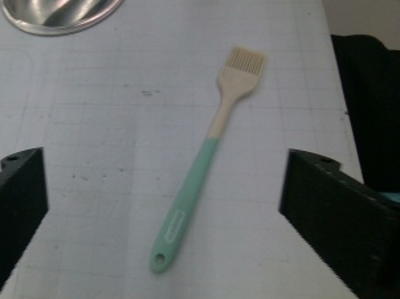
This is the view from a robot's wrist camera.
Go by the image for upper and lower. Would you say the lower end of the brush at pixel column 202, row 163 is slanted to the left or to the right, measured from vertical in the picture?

to the left

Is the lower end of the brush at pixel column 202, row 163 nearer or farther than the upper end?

nearer

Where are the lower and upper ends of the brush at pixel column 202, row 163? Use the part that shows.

column 155, row 273 and column 250, row 49

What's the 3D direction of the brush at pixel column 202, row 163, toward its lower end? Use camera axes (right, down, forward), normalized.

(-0.36, 0.85, -0.39)

